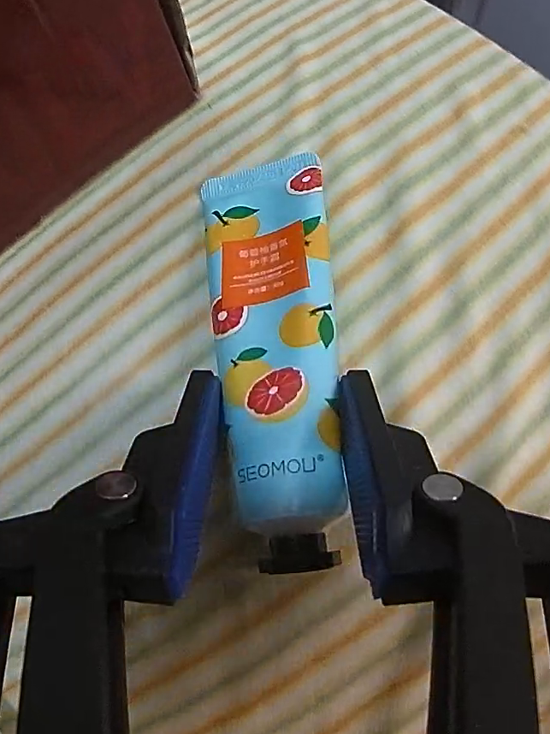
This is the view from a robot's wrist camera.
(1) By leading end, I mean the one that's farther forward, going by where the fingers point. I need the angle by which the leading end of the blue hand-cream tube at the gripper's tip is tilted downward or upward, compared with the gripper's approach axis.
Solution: up by 49°
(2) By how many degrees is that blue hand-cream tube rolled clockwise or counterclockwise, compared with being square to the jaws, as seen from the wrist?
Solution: CCW by 8°
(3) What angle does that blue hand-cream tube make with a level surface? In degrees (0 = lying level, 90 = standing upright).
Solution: 1°
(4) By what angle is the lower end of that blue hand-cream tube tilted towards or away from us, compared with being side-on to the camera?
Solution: towards by 16°
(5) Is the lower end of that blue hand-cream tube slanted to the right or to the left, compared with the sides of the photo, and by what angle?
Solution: right by 6°
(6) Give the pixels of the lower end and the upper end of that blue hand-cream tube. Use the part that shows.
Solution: (298,571) and (256,156)
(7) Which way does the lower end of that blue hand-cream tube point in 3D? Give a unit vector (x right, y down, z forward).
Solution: [0.10, 0.97, -0.24]
